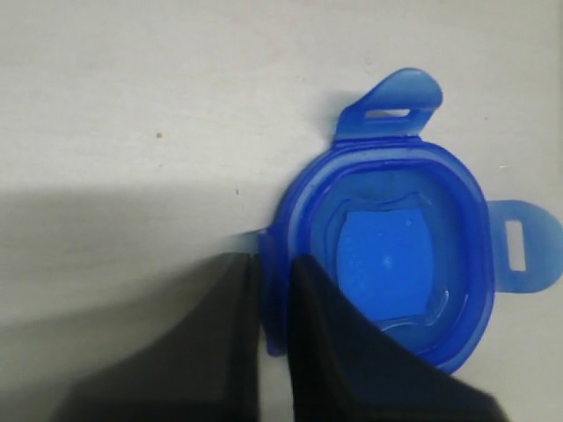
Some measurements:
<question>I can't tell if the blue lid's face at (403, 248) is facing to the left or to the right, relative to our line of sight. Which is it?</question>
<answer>Right.</answer>
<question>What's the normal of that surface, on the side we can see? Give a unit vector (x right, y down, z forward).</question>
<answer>(0.35, 0.03, -0.94)</answer>
